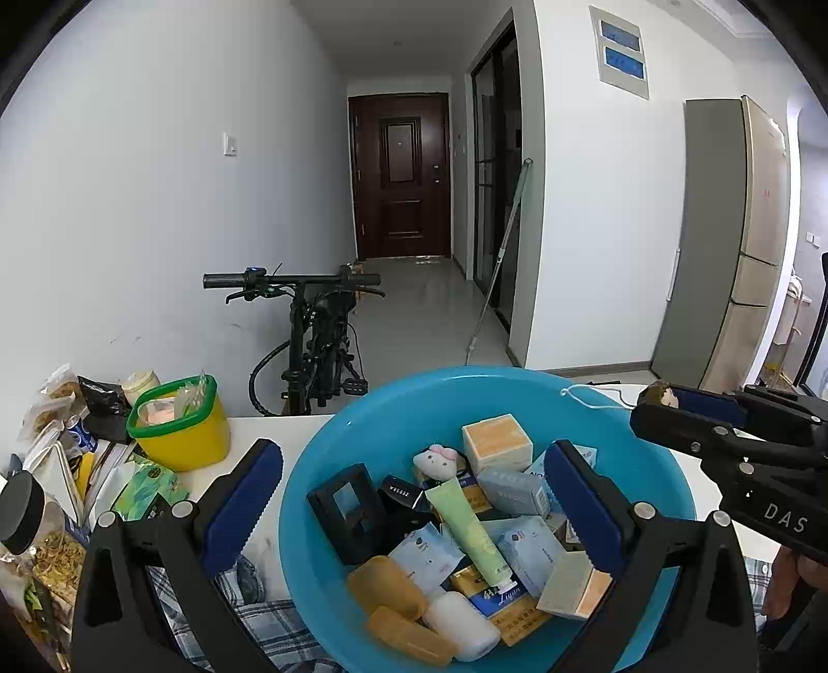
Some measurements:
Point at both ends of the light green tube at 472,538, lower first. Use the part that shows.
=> 507,590 and 438,484
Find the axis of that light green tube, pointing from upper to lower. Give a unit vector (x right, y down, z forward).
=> (0.42, 0.50, -0.76)
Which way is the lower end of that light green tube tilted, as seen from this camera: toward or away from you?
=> toward me
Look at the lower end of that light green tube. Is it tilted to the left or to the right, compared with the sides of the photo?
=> to the right
